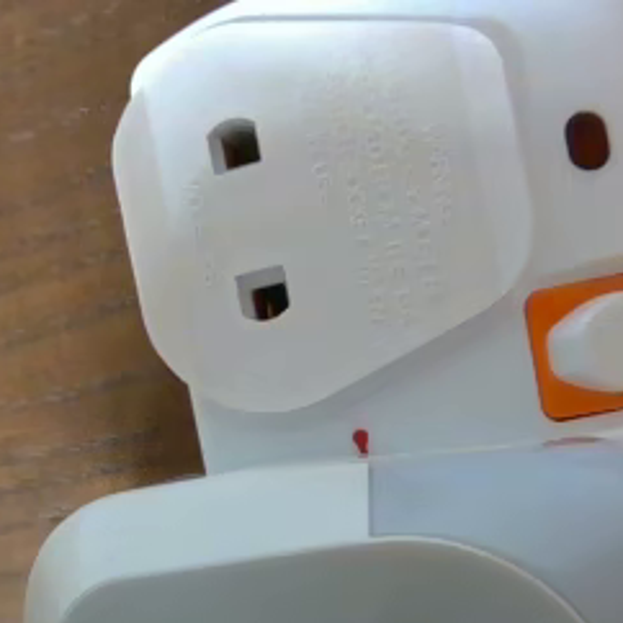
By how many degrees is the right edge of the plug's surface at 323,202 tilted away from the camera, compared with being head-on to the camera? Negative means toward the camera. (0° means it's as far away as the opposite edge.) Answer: -7
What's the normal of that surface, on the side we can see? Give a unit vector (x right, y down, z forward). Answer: [-0.14, -0.05, -0.99]
